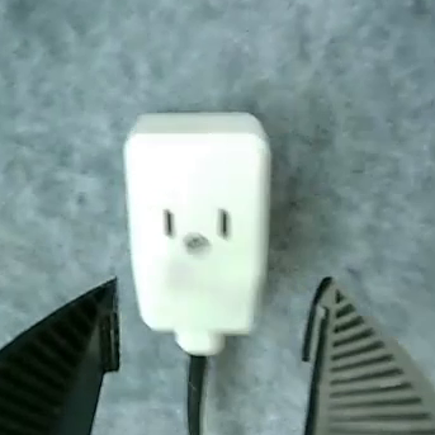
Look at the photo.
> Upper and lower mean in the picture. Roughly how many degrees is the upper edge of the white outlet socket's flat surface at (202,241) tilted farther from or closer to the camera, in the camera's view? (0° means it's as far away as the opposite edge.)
Closer by 31 degrees.
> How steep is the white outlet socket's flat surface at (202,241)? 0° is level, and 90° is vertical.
6 degrees.
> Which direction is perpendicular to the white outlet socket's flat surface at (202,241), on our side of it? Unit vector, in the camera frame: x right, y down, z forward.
x=0.02, y=0.47, z=-0.88
